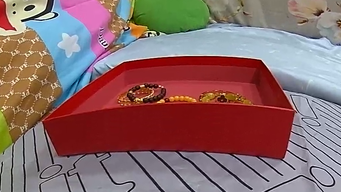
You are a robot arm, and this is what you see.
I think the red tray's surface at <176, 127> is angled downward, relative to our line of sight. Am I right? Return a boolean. True
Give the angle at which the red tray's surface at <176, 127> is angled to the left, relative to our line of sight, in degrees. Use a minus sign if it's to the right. 12
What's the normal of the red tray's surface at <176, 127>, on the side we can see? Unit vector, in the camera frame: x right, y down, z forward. (-0.20, 0.37, -0.91)
